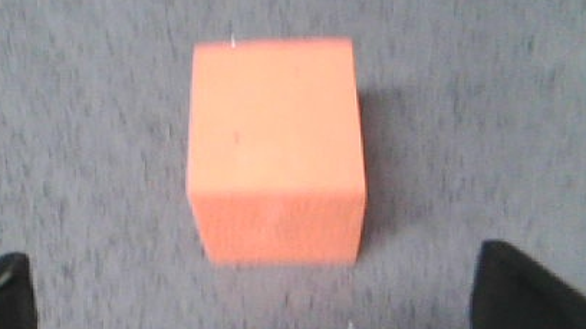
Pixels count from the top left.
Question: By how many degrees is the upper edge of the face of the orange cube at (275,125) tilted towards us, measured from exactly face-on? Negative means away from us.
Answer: -32

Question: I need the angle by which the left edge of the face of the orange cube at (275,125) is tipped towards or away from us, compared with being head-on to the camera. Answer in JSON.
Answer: {"direction": "away", "degrees": 3}

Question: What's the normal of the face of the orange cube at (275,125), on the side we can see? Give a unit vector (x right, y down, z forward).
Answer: [-0.02, -0.48, -0.88]

